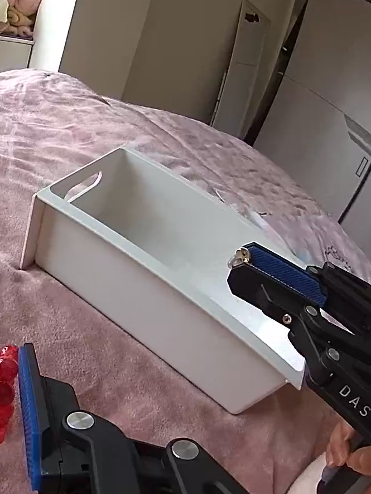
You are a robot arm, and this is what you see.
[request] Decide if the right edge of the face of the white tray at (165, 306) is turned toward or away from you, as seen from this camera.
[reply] toward
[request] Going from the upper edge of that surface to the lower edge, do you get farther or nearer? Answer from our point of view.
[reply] farther
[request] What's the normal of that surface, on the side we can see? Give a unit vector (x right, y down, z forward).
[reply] (-0.35, 0.50, -0.79)
